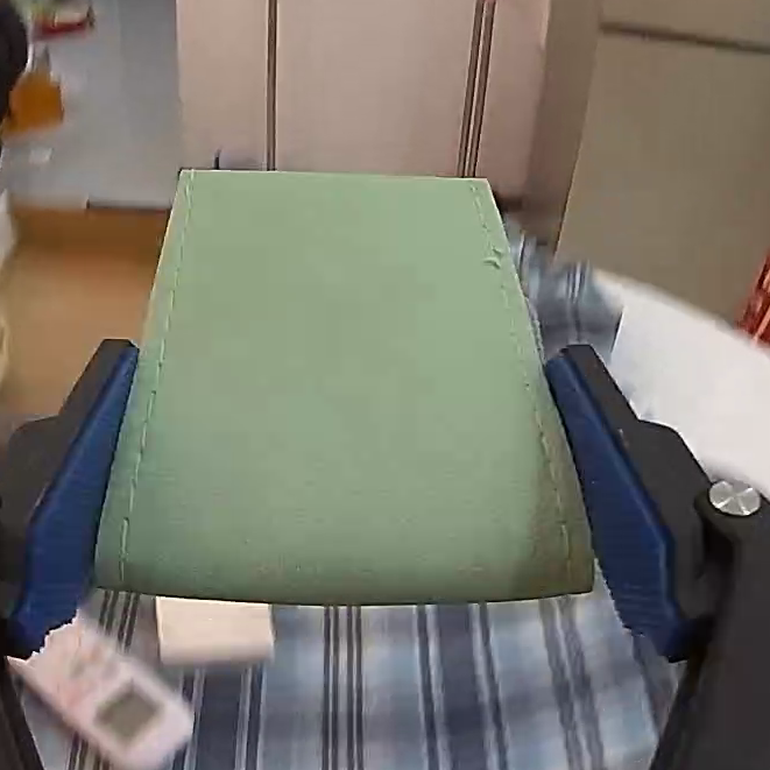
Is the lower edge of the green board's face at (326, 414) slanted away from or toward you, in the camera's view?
toward
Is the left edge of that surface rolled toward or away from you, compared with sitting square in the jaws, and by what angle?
1 deg toward
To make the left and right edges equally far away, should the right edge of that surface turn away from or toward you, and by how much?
turn it 1 deg toward me
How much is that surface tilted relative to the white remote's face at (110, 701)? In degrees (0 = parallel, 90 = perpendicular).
8 deg
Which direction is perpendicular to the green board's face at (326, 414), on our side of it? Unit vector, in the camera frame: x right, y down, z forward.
[0.07, -0.57, -0.82]
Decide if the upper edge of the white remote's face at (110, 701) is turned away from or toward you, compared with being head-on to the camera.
away
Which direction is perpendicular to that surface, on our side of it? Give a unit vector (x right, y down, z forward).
[0.09, -0.68, -0.73]
